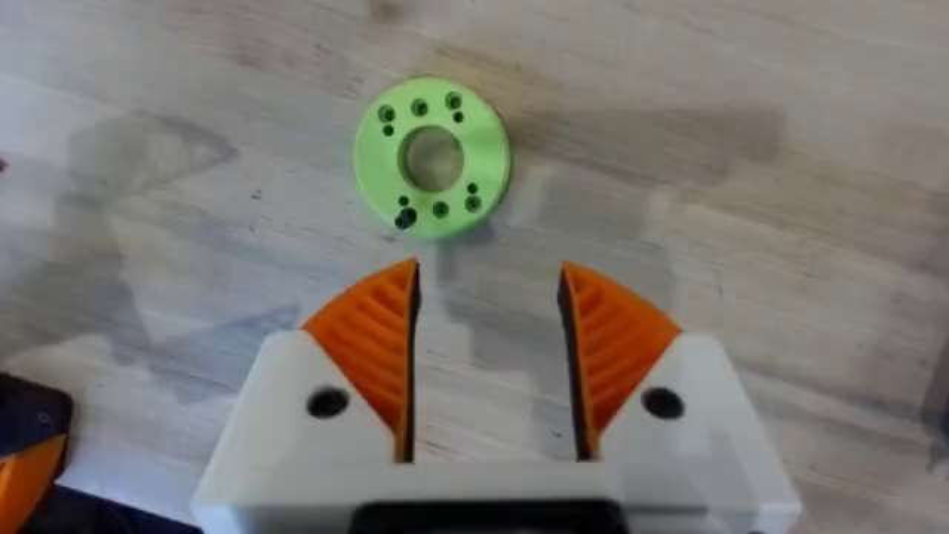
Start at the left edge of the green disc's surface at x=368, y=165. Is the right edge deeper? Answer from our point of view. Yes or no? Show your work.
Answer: Normal (right, down, forward): (-0.09, 0.22, -0.97)
Result: no
